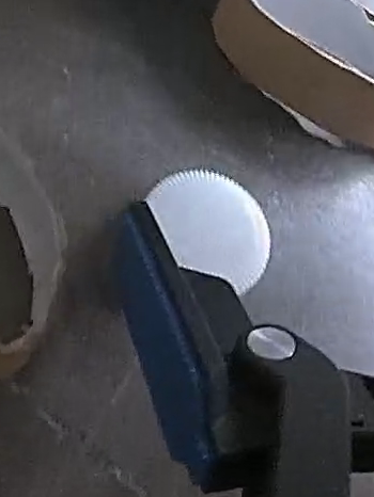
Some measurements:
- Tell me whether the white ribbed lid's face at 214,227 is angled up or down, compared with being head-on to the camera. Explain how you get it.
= Normal (right, down, forward): x=0.38, y=-0.31, z=-0.87
Result: up
